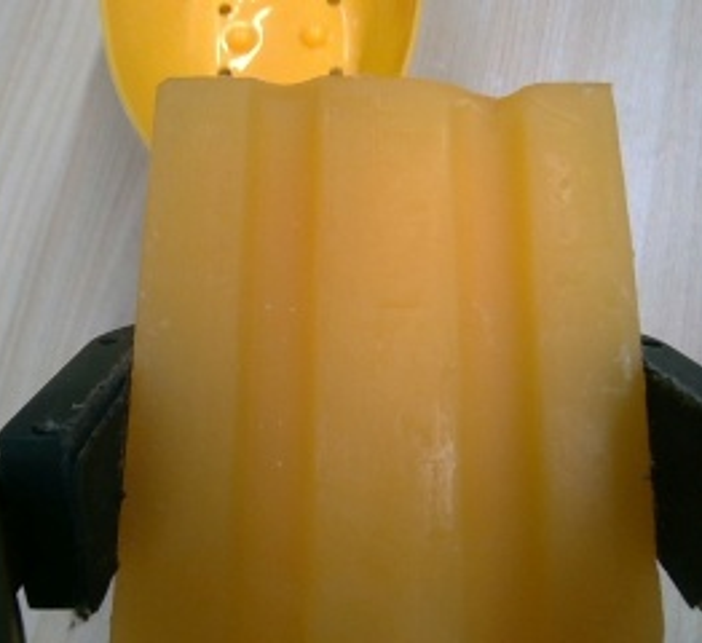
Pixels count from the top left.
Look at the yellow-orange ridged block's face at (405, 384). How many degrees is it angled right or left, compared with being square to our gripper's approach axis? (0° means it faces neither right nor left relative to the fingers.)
0 degrees.

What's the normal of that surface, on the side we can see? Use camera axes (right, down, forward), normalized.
[0.05, -0.17, -0.99]

